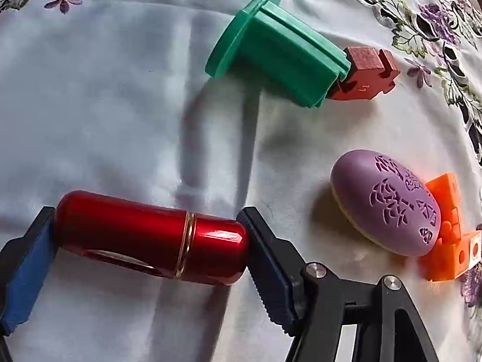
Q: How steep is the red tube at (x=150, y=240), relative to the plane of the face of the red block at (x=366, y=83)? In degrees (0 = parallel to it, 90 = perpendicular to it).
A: 14°.
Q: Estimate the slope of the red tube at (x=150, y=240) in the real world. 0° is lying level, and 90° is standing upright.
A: 0°.
